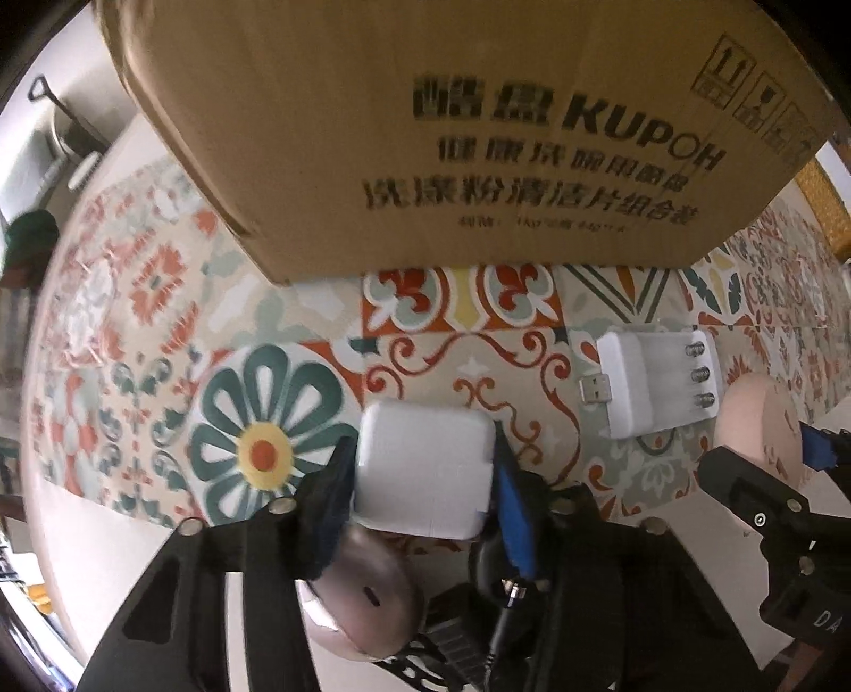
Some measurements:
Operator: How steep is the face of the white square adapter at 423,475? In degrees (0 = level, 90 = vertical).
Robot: 3 degrees
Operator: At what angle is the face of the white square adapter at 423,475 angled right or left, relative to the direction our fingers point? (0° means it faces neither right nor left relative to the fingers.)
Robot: 1 degree left
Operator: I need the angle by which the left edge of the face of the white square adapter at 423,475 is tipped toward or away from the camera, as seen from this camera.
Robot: 0 degrees
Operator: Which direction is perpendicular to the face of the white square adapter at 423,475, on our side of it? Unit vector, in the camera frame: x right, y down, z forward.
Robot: x=0.01, y=-0.33, z=-0.94
